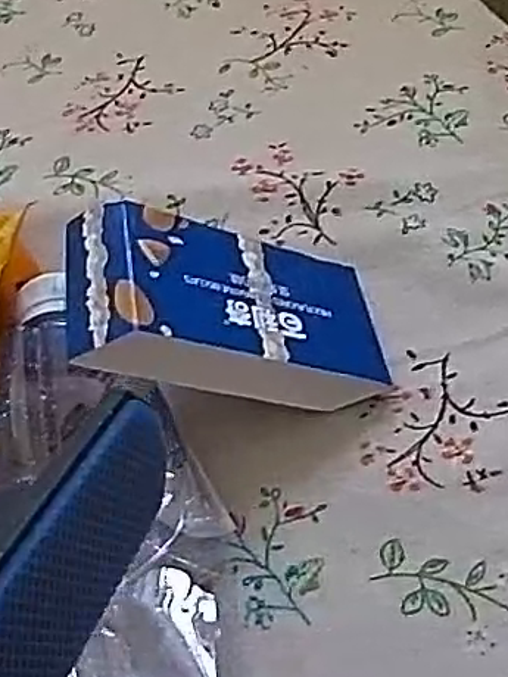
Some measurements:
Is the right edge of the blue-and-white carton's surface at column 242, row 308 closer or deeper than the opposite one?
Deeper
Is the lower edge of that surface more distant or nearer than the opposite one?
Nearer
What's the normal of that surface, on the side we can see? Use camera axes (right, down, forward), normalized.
[0.45, -0.62, -0.64]
